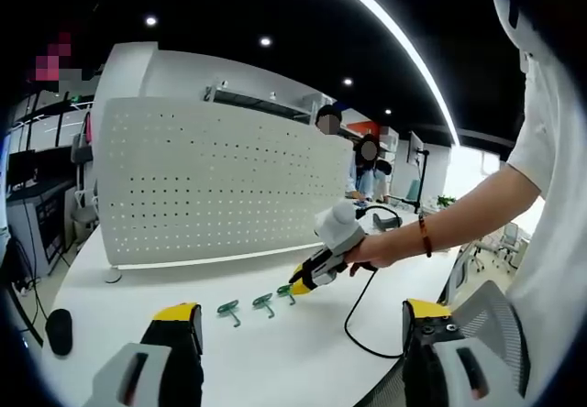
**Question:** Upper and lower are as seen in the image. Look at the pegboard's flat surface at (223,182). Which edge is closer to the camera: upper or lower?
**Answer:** upper

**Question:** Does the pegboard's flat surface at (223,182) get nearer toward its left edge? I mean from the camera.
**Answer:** yes

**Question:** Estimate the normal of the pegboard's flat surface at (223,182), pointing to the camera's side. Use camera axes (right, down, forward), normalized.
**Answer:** [0.58, 0.25, -0.78]

